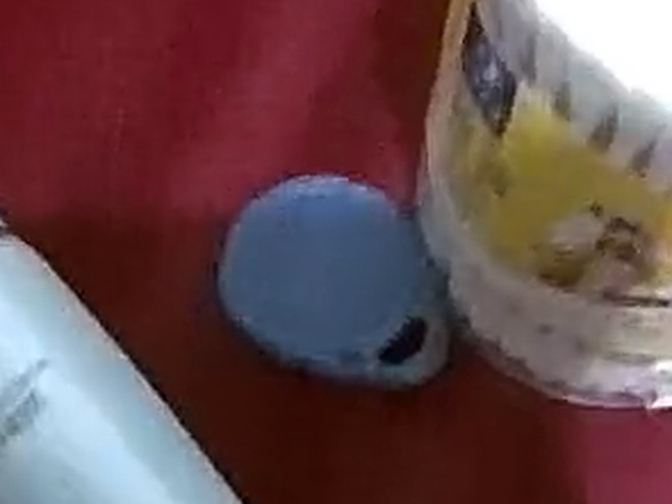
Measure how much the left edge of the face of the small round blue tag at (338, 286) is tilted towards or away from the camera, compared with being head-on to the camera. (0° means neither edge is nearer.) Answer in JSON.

{"direction": "towards", "degrees": 3}

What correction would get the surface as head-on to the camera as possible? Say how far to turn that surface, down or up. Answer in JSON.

{"turn": "down", "degrees": 26}

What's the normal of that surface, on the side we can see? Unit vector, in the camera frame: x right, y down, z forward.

x=0.04, y=-0.46, z=-0.89

